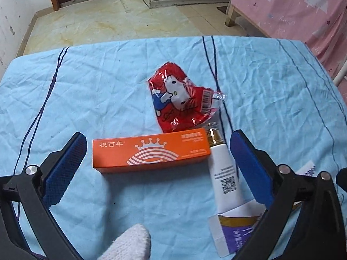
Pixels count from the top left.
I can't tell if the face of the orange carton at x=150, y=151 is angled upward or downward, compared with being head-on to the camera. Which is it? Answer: up
